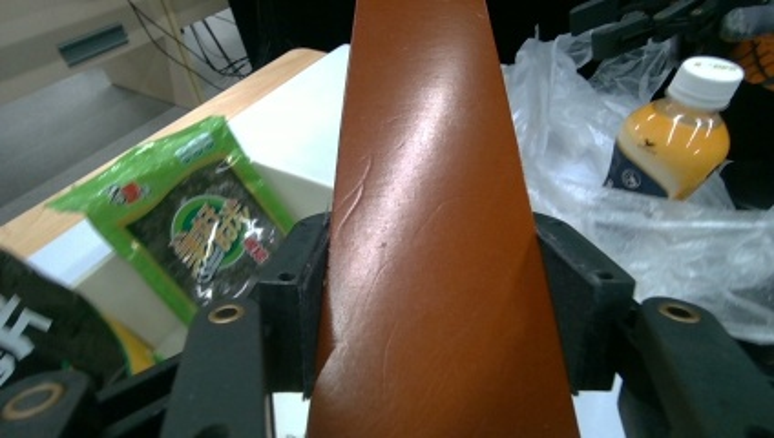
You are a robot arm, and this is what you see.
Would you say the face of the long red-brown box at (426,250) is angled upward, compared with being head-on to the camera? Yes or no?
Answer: yes
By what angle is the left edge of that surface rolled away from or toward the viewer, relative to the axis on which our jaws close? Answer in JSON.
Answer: {"direction": "toward", "degrees": 1}
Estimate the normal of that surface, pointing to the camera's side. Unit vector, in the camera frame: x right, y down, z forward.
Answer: x=0.01, y=-0.53, z=-0.85
